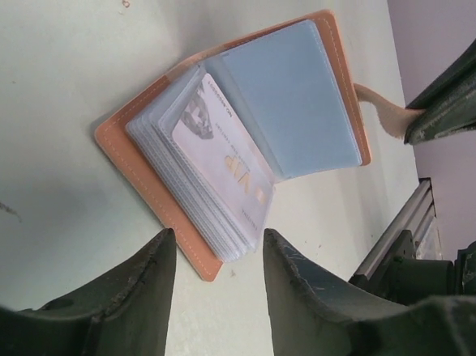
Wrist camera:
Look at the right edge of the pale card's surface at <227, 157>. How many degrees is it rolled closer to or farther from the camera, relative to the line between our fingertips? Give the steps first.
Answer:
Normal (right, down, forward): x=0.83, y=-0.17, z=-0.54
Line between the fingertips: x=1.00, y=0.00, z=0.04
Result: 54 deg farther
